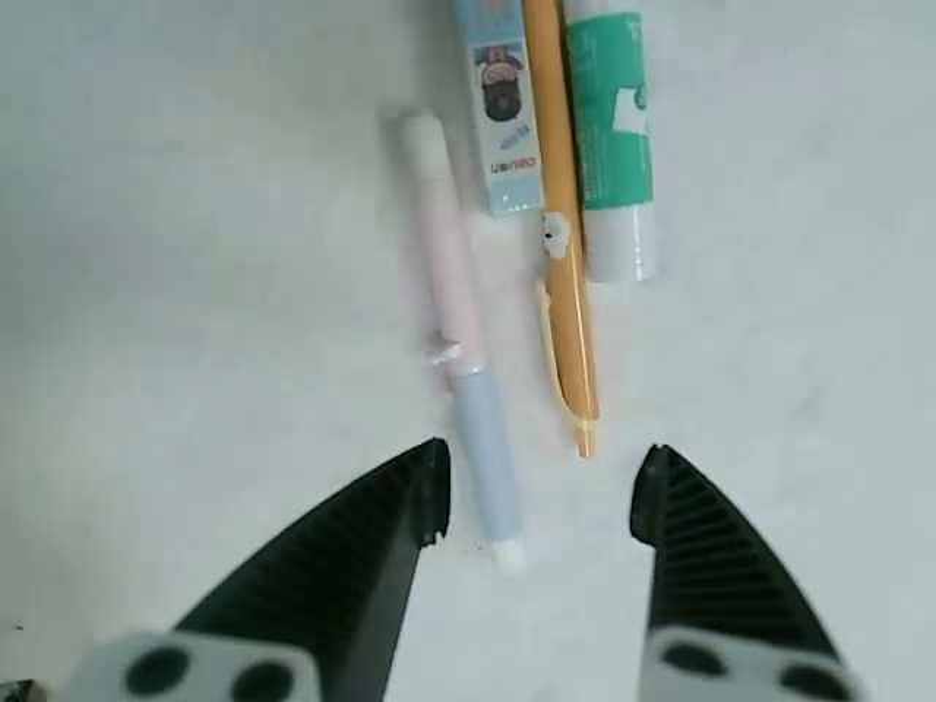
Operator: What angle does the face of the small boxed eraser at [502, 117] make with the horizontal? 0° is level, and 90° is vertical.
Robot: 4°.
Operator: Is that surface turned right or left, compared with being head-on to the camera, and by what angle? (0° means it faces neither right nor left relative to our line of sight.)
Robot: Right by 7°.
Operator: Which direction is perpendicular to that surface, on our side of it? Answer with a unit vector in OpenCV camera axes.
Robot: x=0.07, y=0.22, z=-0.97
